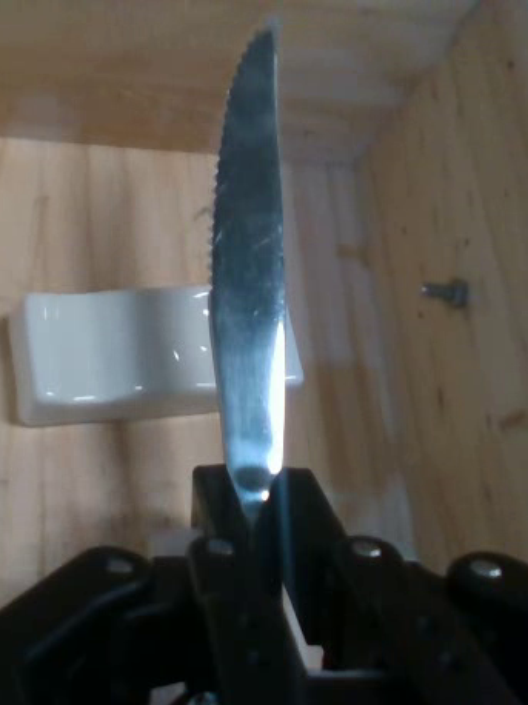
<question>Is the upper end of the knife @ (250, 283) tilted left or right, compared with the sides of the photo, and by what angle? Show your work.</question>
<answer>Ends: upper (248, 29); lower (252, 524)
Result: 0°.</answer>
